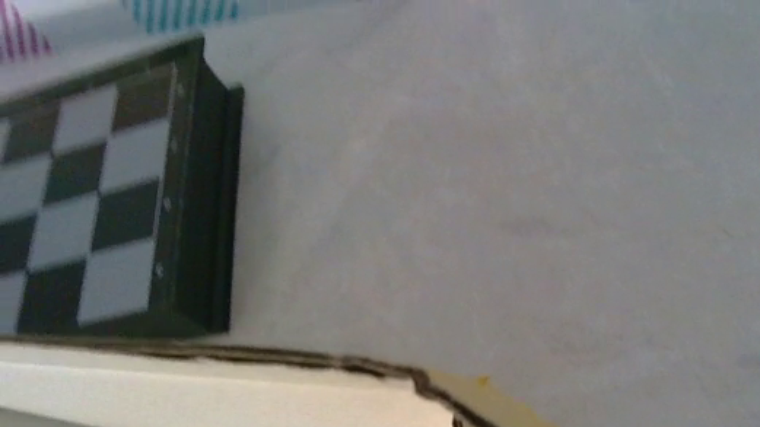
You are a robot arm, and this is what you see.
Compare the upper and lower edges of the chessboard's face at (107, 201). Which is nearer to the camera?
Lower
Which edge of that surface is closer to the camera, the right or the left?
Right
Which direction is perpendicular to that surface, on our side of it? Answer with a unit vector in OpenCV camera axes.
x=-0.36, y=-0.54, z=-0.76
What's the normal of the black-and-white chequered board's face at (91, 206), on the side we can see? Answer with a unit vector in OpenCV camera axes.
x=-0.36, y=-0.54, z=-0.76
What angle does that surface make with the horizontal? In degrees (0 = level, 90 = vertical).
0 degrees
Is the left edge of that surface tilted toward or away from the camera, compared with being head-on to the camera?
Away
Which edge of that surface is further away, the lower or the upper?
Upper
